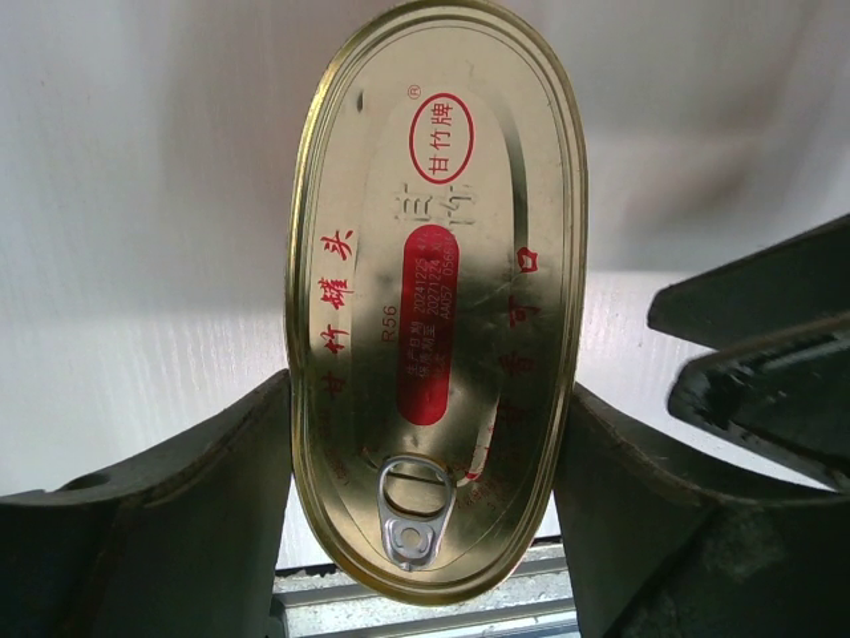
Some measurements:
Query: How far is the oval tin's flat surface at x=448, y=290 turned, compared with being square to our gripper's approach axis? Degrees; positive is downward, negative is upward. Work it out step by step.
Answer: Normal (right, down, forward): x=-0.19, y=0.15, z=-0.97
Fingers: x=0.00, y=-0.77, z=0.64
Result: -41
